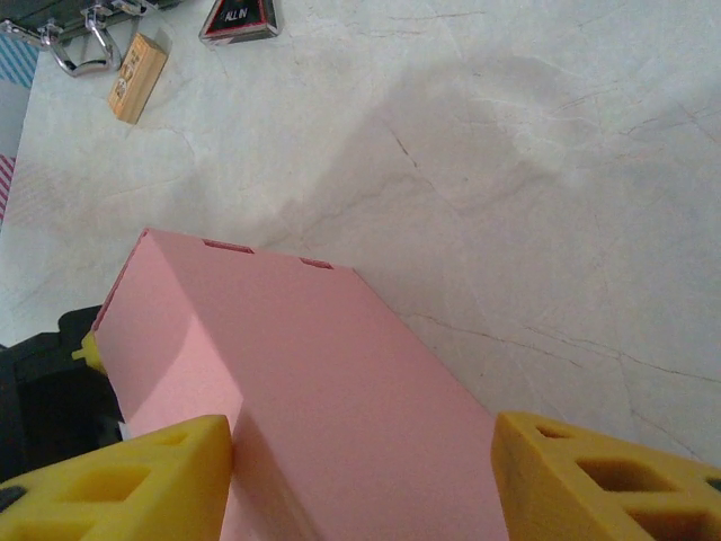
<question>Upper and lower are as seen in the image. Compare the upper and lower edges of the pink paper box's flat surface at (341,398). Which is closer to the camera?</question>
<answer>lower</answer>
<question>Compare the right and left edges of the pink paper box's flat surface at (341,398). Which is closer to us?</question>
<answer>left</answer>
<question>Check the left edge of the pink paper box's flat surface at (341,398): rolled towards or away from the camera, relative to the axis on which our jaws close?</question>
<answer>towards</answer>
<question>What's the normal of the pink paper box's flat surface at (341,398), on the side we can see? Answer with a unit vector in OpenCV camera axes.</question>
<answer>[0.54, -0.78, -0.31]</answer>
